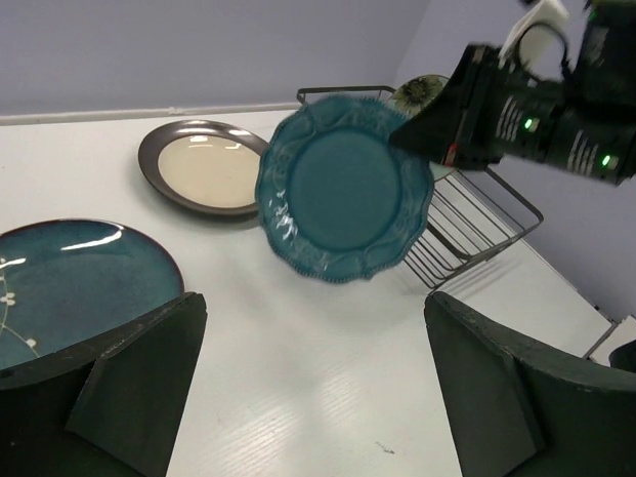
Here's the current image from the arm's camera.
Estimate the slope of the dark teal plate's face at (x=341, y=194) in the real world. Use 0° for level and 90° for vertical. 56 degrees.
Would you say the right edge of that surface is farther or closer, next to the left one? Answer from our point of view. Closer.
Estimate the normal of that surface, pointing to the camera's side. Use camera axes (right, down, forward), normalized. x=-0.23, y=0.05, z=-0.97
